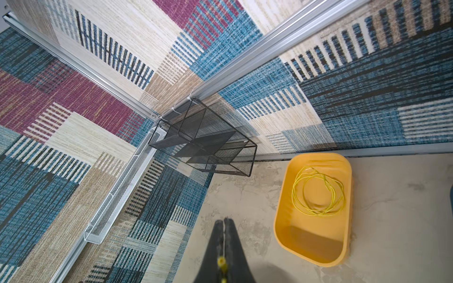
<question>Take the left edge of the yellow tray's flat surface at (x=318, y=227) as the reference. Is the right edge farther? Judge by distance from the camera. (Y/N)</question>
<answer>N</answer>
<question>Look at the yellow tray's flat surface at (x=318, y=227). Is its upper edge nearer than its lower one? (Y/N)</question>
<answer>N</answer>
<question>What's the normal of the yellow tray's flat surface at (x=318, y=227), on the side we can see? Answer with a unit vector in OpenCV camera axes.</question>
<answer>[-0.69, -0.52, -0.50]</answer>
